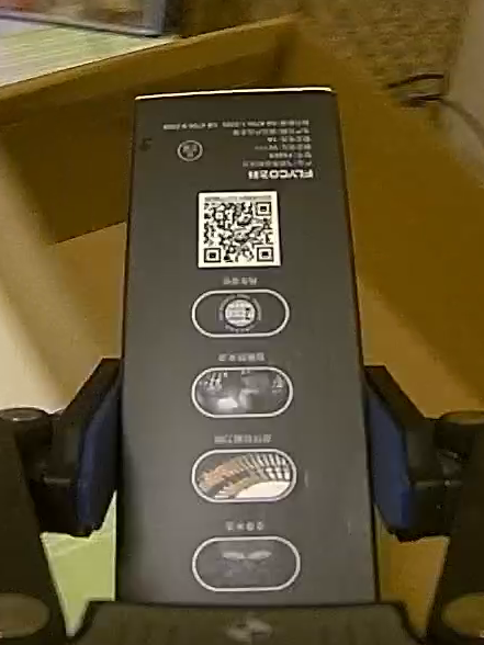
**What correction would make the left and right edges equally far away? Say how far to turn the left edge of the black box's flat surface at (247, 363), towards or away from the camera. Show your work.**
Normal (right, down, forward): (-0.02, -0.42, -0.91)
Result: Turn it towards the camera by 1 degree

